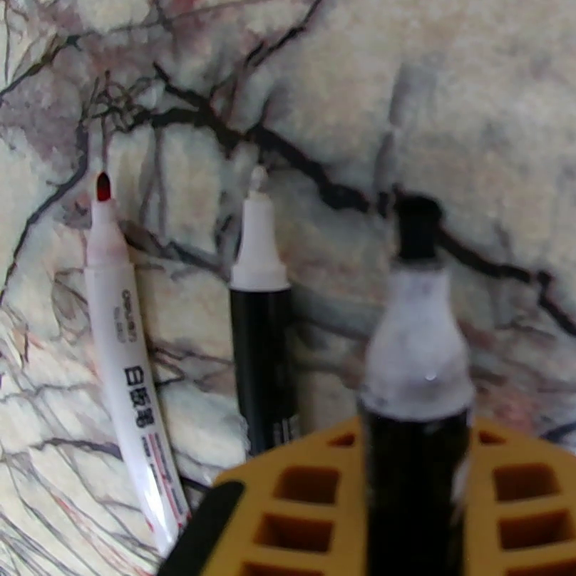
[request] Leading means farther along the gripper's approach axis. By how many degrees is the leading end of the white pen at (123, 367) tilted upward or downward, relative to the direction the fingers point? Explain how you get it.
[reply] Ends: upper (101, 172); lower (182, 550)
Axis, lower to upper (right, down, forward): (-0.11, -0.99, -0.10)
Fingers: (0.18, -0.62, 0.77)
Result: Up by 59 deg
